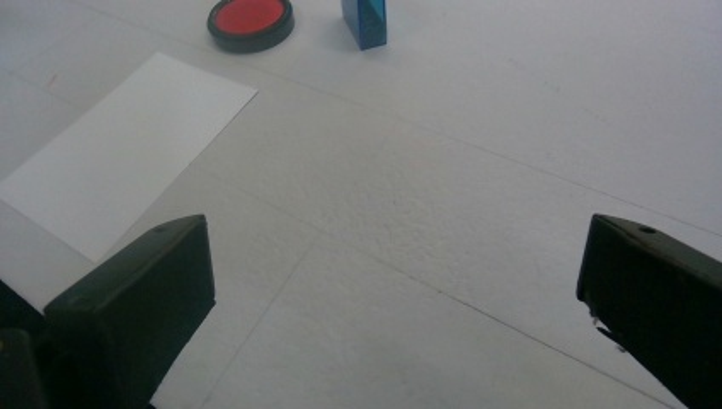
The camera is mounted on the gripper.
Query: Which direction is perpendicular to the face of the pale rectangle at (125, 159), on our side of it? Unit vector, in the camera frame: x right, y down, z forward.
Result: (-0.07, -0.51, -0.86)
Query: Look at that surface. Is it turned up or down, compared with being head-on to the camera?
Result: up
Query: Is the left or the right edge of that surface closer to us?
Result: right
